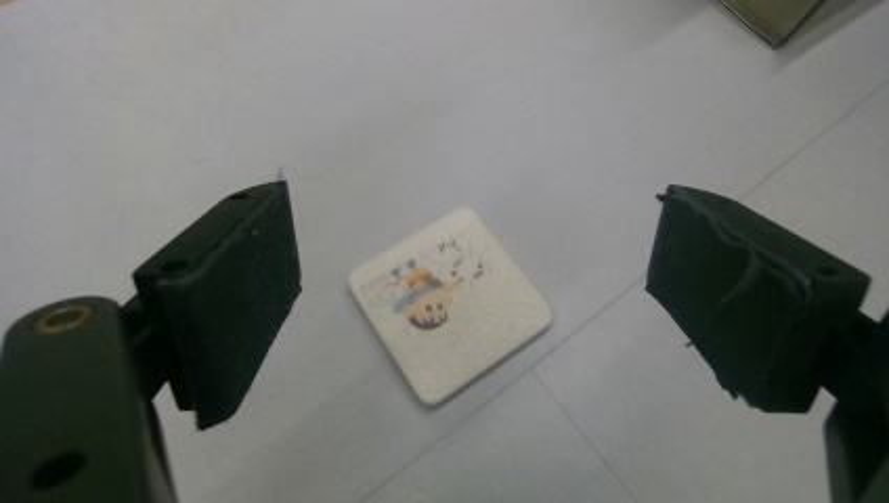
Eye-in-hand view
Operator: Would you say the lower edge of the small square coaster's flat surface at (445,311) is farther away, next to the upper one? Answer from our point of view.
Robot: no
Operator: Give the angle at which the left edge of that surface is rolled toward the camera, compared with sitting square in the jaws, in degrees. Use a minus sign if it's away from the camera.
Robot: 1
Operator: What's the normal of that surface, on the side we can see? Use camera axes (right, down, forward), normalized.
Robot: [0.01, -0.40, -0.92]
